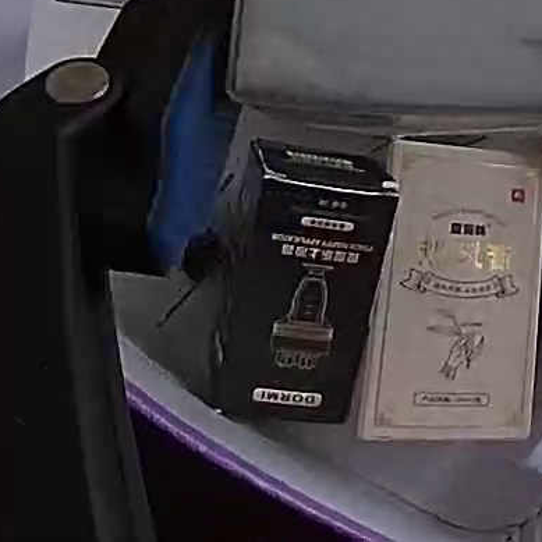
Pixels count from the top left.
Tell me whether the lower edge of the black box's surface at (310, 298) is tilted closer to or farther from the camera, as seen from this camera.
Farther
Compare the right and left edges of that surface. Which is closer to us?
Left
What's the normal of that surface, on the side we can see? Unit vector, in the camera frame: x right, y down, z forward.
x=0.12, y=0.39, z=-0.91
